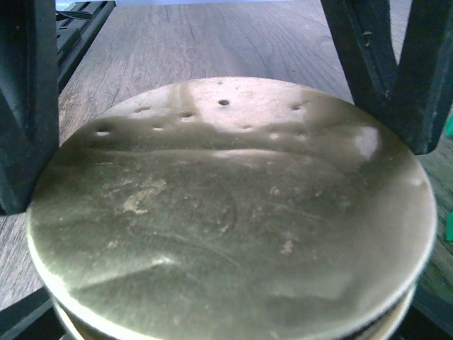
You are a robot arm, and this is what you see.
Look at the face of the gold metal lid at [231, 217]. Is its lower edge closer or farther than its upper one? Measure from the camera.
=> Closer
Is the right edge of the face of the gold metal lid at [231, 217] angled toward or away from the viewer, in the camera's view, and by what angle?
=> Toward by 1 degree
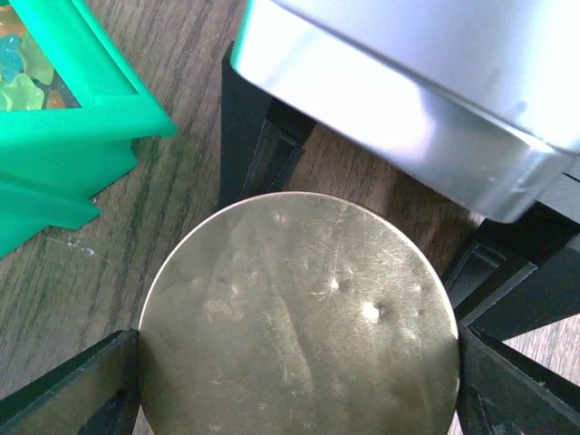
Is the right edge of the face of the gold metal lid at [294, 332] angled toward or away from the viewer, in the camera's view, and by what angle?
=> Toward by 4 degrees
